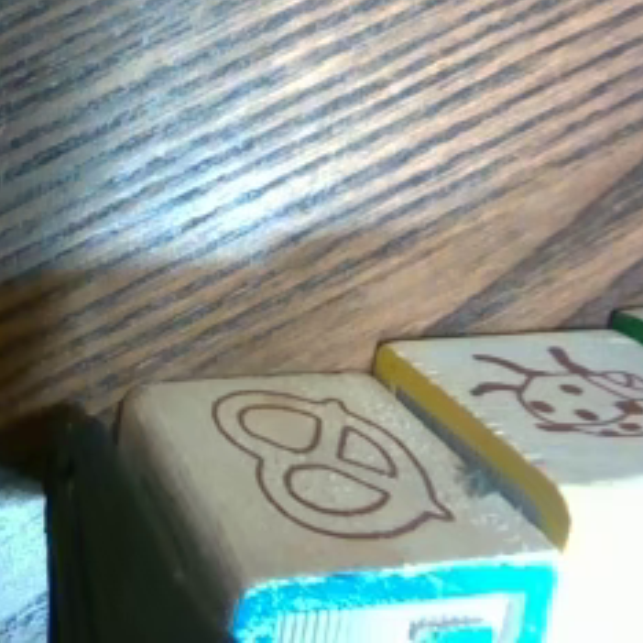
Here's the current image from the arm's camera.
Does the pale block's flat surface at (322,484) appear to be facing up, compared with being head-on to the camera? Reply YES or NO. YES
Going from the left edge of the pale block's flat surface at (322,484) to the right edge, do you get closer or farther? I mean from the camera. Farther
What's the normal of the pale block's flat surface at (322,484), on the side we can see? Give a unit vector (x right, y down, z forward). x=0.14, y=-0.89, z=-0.44
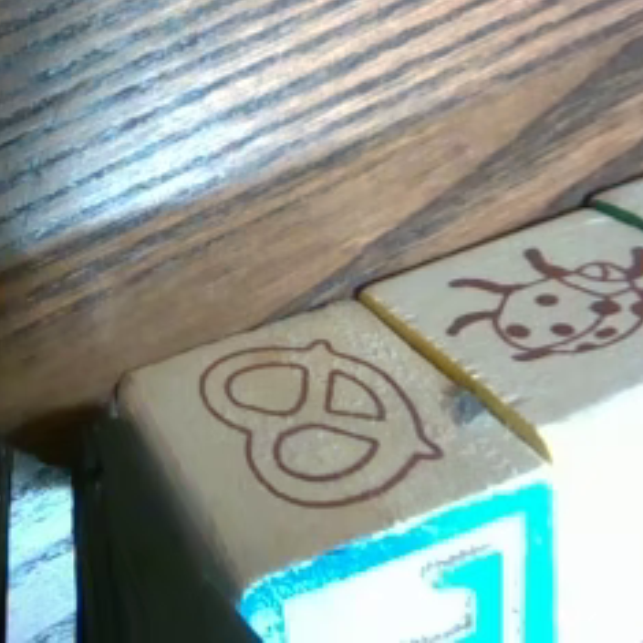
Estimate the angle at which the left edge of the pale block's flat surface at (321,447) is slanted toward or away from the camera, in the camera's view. Away from the camera by 5 degrees
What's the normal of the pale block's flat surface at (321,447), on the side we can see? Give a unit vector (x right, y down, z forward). x=-0.08, y=-0.80, z=-0.59
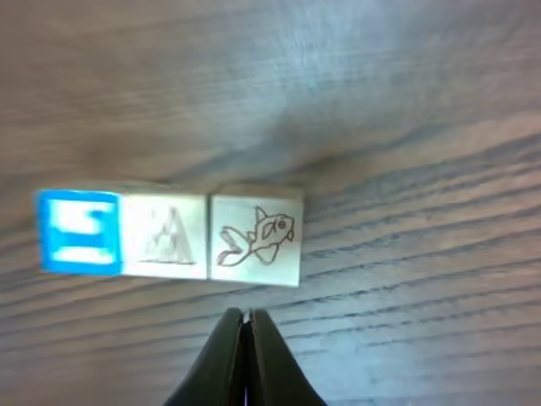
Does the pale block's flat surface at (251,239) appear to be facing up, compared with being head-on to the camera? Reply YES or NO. NO
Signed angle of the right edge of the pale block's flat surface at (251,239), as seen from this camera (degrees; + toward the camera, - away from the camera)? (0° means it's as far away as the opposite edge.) 8
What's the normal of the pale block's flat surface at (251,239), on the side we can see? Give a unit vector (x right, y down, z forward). x=-0.08, y=0.18, z=-0.98
